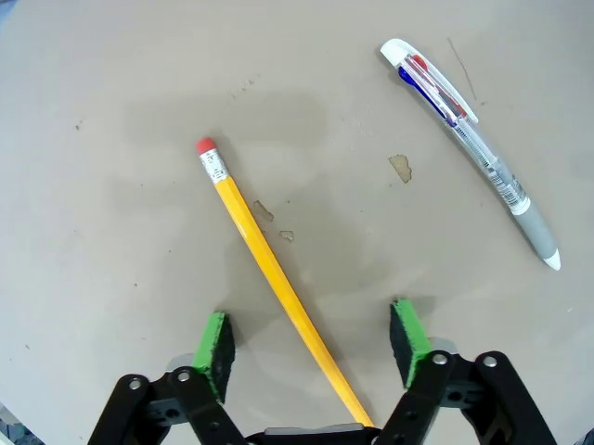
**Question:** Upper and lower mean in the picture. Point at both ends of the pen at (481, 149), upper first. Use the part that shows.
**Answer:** (387, 40) and (556, 271)

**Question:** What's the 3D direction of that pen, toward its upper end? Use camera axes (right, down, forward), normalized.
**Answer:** (-0.72, -0.66, -0.20)

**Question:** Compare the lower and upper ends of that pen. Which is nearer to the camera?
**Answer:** the upper end

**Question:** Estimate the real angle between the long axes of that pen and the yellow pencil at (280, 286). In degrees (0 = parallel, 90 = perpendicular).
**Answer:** 20°

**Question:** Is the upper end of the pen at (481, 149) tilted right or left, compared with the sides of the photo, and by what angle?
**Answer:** left by 36°

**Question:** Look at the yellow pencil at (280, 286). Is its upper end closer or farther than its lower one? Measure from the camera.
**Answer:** closer

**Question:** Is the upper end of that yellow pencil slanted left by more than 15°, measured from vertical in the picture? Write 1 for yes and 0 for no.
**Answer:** 1

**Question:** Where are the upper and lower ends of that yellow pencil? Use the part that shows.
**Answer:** (200, 140) and (367, 428)

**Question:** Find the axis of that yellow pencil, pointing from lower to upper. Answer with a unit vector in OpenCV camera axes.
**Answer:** (-0.44, -0.86, -0.27)

